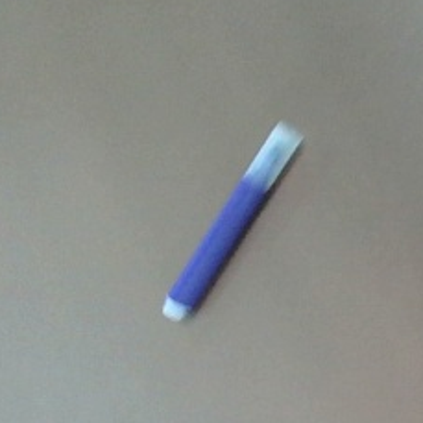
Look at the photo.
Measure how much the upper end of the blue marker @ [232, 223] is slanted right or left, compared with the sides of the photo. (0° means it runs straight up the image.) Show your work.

Ends: upper [291, 128]; lower [172, 320]
Result: 32° right

